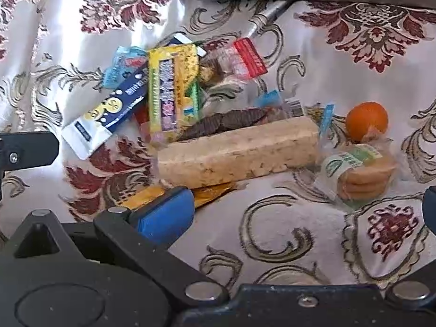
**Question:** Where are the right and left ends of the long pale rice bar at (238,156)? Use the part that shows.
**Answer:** (319,139) and (156,171)

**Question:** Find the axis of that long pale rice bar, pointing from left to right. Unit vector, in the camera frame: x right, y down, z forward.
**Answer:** x=0.98, y=-0.20, z=-0.01

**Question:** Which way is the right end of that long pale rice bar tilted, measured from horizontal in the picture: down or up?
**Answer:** Up

